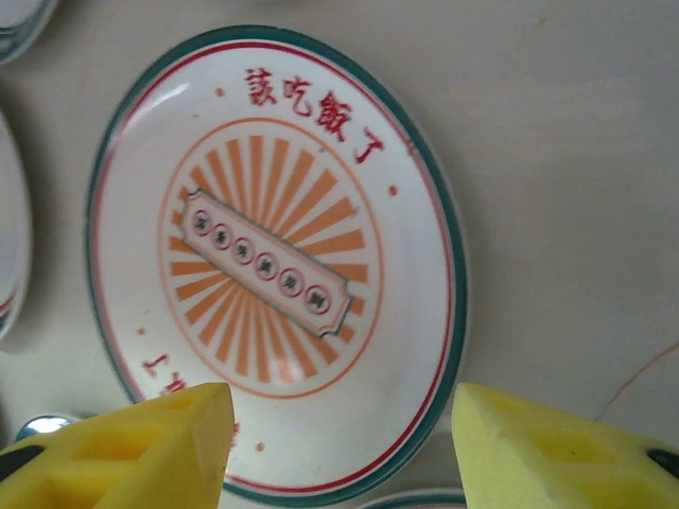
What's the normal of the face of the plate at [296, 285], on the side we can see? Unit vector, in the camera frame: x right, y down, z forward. [-0.49, 0.13, -0.87]
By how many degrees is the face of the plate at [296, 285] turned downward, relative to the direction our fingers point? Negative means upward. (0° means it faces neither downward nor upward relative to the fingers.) -18
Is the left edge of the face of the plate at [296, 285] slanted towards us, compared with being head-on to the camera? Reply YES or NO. NO
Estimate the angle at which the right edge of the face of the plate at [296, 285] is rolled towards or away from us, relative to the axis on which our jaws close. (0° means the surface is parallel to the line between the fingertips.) Towards by 29 deg
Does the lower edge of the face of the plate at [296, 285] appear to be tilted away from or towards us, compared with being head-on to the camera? Away
